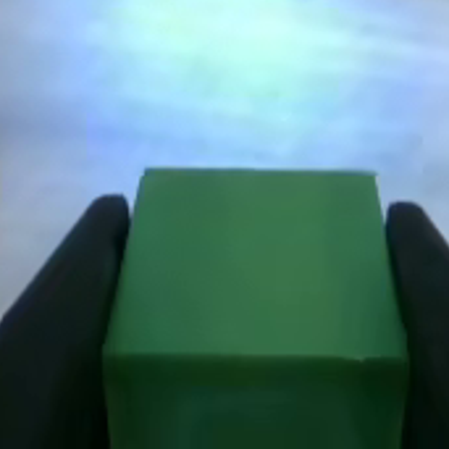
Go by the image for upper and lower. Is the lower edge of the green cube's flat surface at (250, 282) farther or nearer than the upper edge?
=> Nearer.
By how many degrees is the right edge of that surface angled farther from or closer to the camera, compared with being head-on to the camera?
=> 0 deg.
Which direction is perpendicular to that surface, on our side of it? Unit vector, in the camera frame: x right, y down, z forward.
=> (-0.02, -0.67, -0.74)
